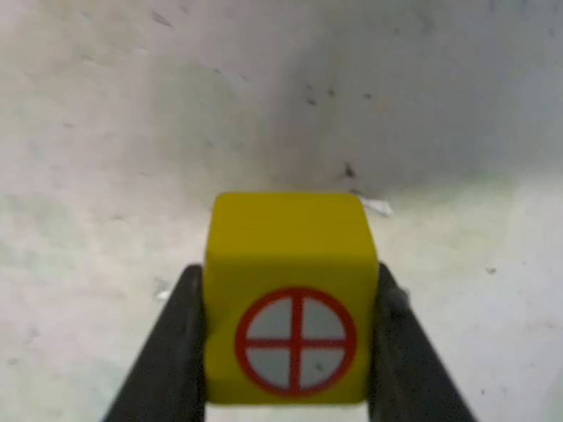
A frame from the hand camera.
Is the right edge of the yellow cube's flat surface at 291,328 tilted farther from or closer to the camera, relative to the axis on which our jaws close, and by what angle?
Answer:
farther from the camera by 1 degree
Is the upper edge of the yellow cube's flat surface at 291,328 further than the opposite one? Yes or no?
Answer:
no
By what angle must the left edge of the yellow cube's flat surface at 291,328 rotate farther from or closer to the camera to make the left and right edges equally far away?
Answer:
turn it farther from the camera by 3 degrees
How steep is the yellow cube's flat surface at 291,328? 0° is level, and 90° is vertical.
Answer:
2 degrees
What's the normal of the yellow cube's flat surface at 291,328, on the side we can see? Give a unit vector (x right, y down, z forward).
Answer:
[0.02, 0.48, -0.88]
